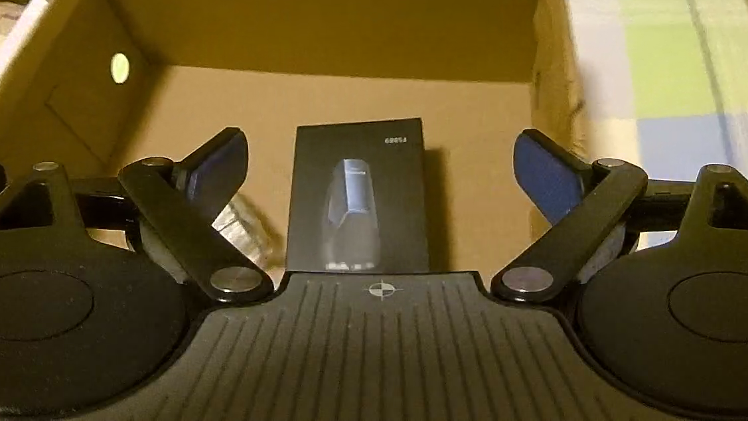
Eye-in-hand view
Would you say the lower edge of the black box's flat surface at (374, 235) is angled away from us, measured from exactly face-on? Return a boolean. False
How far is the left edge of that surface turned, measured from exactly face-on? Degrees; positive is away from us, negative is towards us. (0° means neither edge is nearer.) 8
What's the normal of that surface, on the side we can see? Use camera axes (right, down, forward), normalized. (-0.12, -0.40, -0.91)
